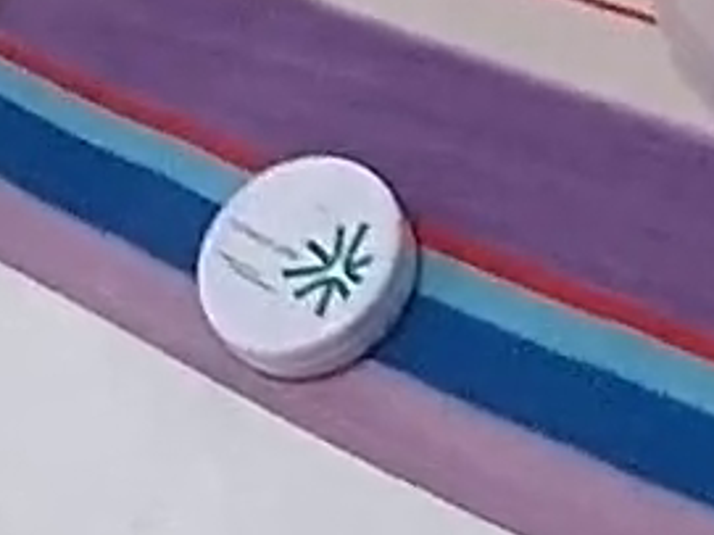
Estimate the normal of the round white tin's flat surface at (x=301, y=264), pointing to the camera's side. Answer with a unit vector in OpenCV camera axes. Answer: x=-0.37, y=-0.48, z=-0.79
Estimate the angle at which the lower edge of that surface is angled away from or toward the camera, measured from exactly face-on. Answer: 32° toward
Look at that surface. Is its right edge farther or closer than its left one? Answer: closer
